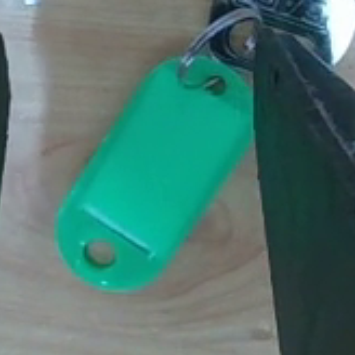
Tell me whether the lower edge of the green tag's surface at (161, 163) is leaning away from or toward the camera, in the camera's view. Away
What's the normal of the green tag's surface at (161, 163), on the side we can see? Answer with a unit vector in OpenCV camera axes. [-0.08, 0.35, -0.93]
